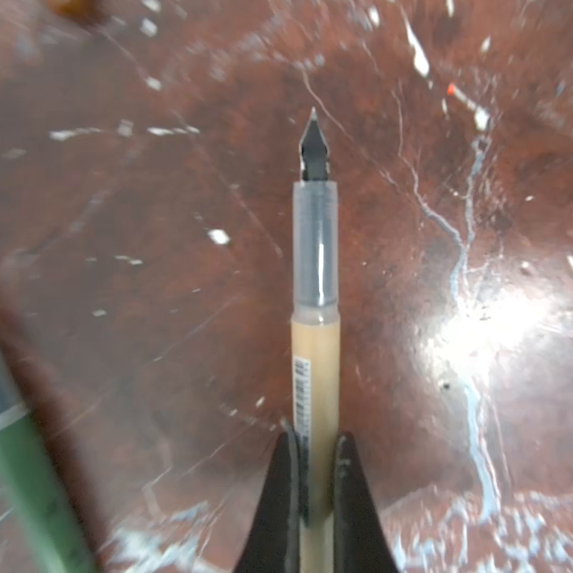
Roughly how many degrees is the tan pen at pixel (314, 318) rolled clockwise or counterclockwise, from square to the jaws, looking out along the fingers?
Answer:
CCW by 2 degrees.
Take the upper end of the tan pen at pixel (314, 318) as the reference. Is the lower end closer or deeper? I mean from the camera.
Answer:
Deeper.
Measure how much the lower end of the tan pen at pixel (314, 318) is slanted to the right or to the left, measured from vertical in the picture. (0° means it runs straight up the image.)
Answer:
Right by 2 degrees.
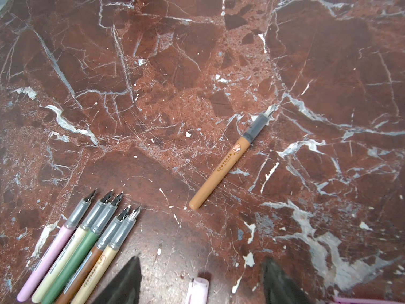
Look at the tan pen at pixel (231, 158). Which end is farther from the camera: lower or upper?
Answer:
Upper.
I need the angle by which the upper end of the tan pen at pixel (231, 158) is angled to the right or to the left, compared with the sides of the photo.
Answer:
Right by 39 degrees.
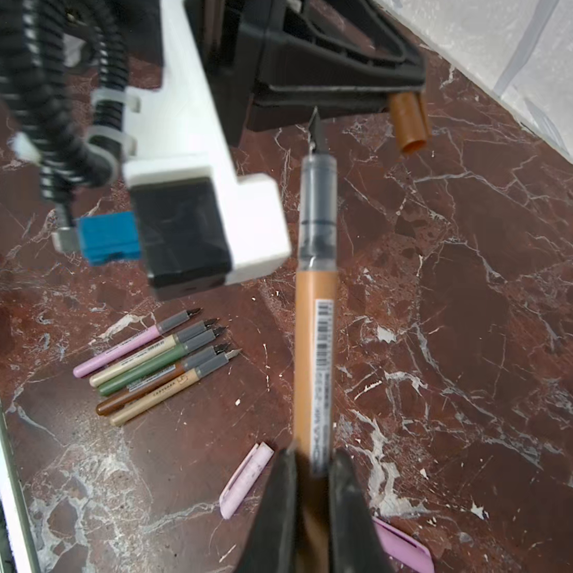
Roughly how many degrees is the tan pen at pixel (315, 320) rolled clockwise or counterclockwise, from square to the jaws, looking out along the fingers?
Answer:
CW by 2 degrees.
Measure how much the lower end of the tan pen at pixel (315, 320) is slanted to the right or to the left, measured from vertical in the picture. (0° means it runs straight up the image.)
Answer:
Left by 1 degree.
